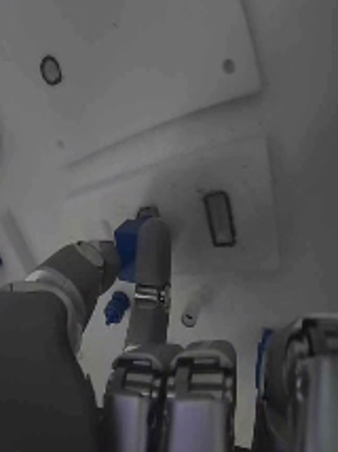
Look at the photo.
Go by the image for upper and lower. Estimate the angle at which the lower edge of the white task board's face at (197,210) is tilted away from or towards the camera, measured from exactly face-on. Away from the camera by 27 degrees
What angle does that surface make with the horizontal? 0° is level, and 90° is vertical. 2 degrees
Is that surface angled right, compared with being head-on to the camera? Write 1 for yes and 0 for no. 0
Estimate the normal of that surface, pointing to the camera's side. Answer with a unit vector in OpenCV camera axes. (-0.32, 0.48, -0.81)
